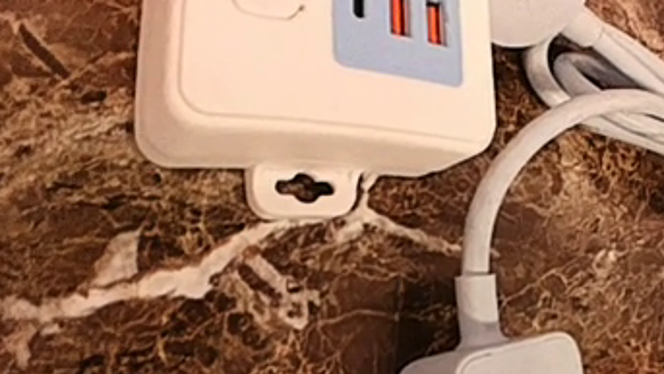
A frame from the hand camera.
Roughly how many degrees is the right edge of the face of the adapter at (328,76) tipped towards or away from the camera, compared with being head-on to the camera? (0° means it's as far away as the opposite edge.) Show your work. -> Normal (right, down, forward): x=0.49, y=-0.23, z=-0.84
Result: 31 degrees away.
